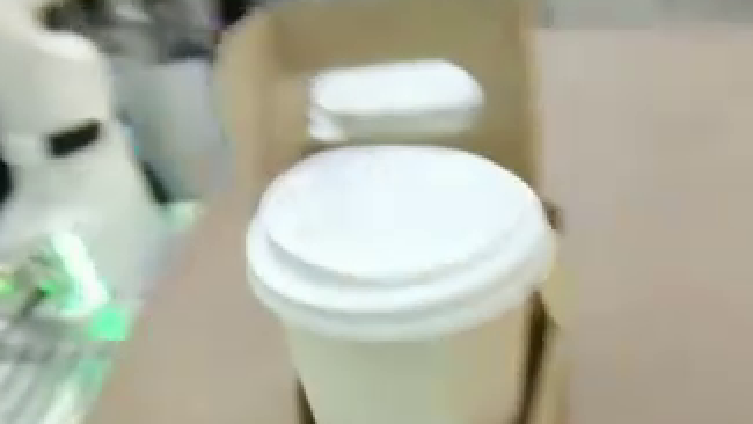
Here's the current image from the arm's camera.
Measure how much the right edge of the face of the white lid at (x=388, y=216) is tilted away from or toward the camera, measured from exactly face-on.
toward the camera by 5°

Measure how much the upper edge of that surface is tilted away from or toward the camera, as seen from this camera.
away from the camera by 48°

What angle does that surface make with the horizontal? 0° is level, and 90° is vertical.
14°

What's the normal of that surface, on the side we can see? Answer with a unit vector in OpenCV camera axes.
[-0.07, -0.74, -0.67]

